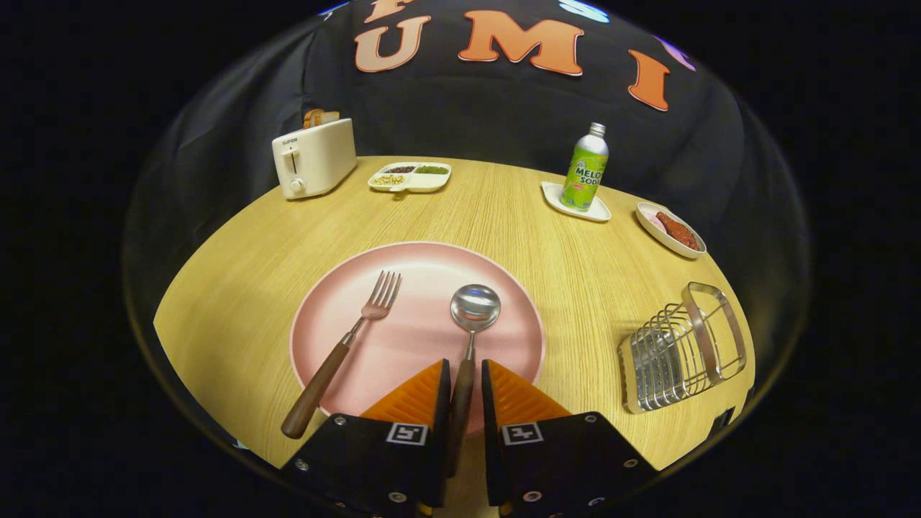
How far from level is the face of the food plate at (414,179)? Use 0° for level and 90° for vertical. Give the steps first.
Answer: Normal (right, down, forward): [0.05, -0.70, -0.71]
Up: [0.05, -0.74, -0.67]
Result: 3 degrees
